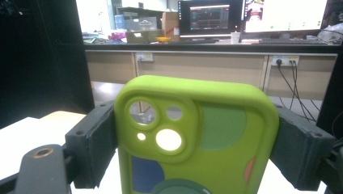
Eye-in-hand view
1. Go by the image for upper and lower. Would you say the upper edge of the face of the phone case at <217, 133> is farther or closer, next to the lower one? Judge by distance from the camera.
Closer
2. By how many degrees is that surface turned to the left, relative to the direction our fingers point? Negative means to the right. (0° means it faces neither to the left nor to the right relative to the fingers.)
6
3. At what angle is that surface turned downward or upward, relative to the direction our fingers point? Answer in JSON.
{"direction": "up", "degrees": 2}
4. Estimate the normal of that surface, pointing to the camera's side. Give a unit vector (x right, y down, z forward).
(-0.10, 0.26, -0.96)
